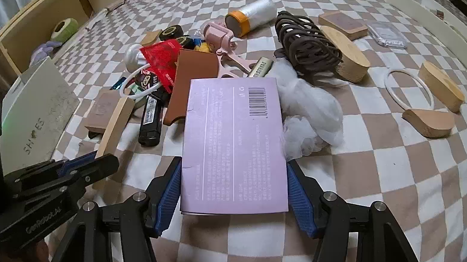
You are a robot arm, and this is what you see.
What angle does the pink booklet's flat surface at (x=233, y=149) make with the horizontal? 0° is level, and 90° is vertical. 15°
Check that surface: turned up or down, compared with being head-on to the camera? up
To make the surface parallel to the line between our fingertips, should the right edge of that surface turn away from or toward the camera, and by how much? turn it 3° away from the camera
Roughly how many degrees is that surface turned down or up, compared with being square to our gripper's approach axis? 41° up
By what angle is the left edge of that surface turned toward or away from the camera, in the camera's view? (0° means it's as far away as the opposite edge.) 3° away from the camera
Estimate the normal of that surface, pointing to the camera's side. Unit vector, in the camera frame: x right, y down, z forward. x=-0.05, y=-0.35, z=-0.93
